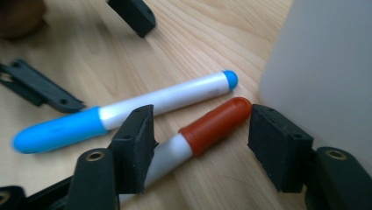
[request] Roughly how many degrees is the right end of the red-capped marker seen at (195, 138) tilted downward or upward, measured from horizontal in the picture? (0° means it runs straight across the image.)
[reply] 34 degrees up.
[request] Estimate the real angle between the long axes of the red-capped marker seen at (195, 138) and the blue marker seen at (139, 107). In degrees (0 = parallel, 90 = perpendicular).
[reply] 14 degrees.
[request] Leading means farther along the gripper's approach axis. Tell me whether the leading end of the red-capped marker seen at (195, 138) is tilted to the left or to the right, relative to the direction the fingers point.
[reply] Right.
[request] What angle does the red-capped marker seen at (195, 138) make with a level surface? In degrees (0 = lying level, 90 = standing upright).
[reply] 6 degrees.
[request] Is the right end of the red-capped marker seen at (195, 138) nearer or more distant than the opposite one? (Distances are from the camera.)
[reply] More distant.
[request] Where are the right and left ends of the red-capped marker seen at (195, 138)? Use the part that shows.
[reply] (249, 101) and (139, 176)
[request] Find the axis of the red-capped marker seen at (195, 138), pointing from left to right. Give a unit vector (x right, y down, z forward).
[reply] x=0.83, y=-0.52, z=0.22
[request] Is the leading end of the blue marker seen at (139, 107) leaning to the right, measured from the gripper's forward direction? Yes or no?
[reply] Yes.
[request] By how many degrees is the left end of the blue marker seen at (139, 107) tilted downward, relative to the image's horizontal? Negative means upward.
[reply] 17
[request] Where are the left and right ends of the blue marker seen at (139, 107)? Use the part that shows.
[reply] (13, 145) and (237, 77)
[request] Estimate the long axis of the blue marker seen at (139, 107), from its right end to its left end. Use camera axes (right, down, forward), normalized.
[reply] x=-0.93, y=0.30, z=-0.22
